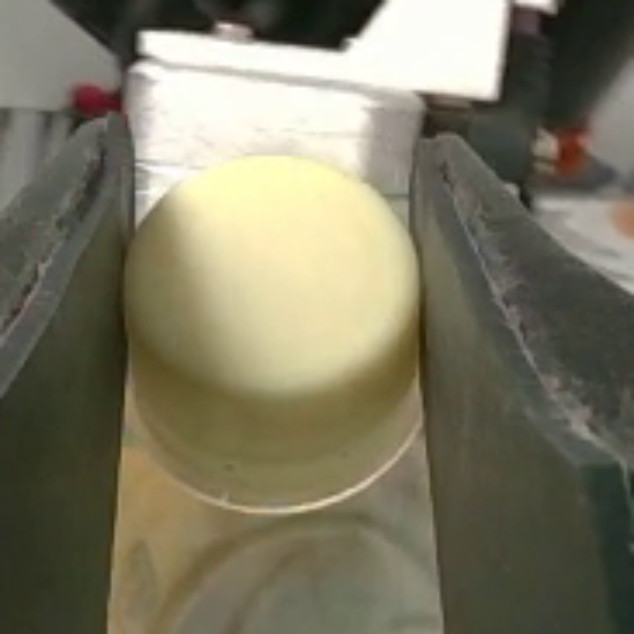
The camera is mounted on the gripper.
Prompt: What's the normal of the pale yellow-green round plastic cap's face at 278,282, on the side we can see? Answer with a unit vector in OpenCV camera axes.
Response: x=0.00, y=-0.41, z=-0.91

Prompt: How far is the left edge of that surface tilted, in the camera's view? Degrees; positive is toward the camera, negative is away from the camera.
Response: -1

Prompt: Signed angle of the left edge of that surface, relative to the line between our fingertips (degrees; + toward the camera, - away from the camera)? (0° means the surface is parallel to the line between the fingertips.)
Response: -1

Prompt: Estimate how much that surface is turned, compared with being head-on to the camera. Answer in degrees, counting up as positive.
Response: 26

